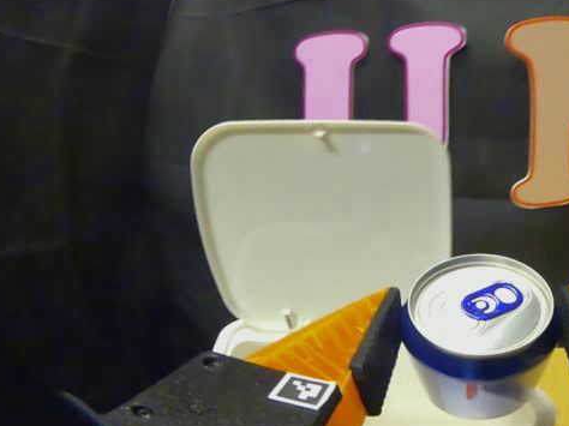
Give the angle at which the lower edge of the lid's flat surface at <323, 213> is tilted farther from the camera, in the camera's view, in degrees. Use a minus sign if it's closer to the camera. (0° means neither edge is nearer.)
21

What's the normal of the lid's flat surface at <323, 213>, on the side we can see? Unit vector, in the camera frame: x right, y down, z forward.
[0.00, 0.37, -0.93]

